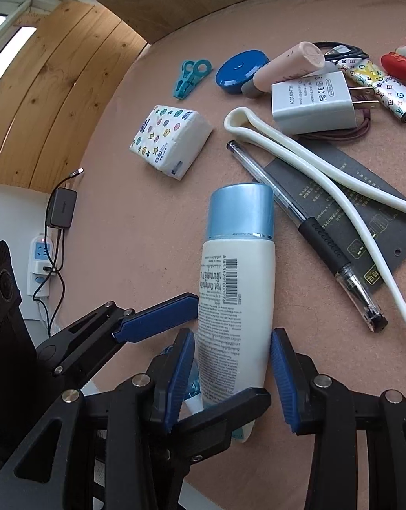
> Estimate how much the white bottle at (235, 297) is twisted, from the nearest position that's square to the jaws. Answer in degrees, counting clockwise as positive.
2
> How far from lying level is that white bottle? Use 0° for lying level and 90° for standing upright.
3°
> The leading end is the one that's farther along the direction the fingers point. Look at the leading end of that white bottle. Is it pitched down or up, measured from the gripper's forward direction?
up
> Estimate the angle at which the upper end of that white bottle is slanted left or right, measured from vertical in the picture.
right by 2°
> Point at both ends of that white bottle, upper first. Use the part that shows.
(240, 182) and (230, 411)
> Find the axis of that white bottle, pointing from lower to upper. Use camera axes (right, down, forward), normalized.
[0.04, -1.00, 0.08]
